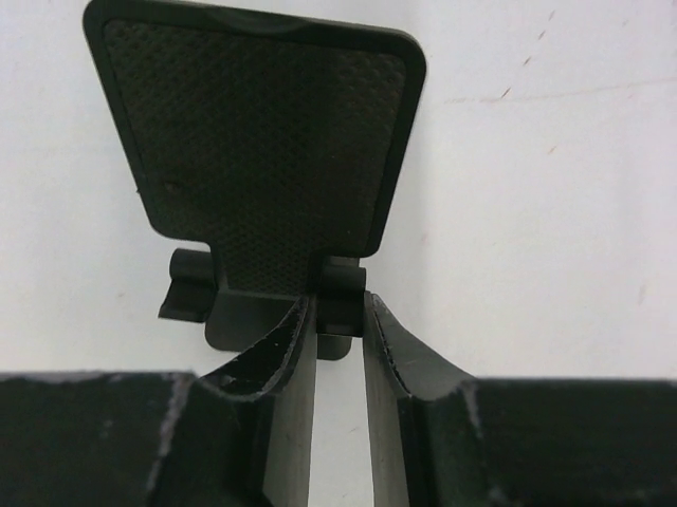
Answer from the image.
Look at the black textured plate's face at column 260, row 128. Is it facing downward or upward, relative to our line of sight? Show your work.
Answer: Normal (right, down, forward): (-0.05, 0.77, -0.64)
Result: downward
